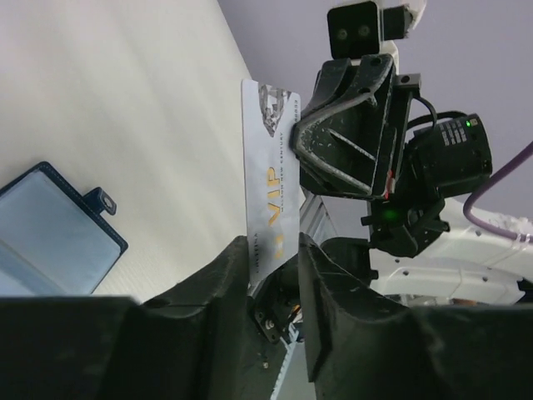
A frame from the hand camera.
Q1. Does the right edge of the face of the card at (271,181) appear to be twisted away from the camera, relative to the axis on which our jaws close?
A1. Yep.

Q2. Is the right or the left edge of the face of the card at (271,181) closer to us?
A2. Left.

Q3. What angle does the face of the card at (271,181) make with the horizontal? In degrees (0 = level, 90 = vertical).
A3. 20 deg.

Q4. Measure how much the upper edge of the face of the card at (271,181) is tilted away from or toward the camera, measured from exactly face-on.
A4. Toward by 5 deg.

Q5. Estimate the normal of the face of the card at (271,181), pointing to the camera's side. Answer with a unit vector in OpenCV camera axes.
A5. (0.84, 0.07, -0.54)

